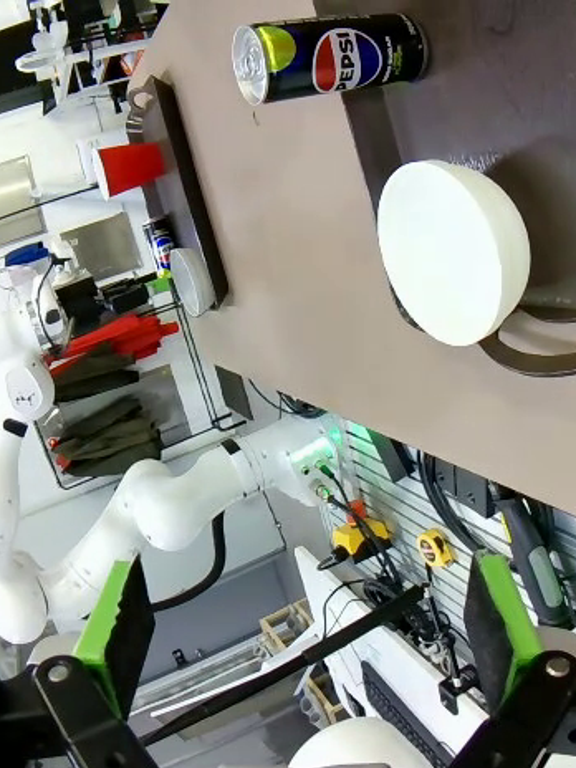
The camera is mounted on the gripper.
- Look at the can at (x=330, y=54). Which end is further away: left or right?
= The right end
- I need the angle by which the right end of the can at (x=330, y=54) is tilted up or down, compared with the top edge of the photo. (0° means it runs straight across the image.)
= 6° up
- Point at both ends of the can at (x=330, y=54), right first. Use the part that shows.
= (x=426, y=46) and (x=234, y=68)
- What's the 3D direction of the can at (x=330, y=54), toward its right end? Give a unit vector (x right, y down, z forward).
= x=0.93, y=-0.30, z=0.23
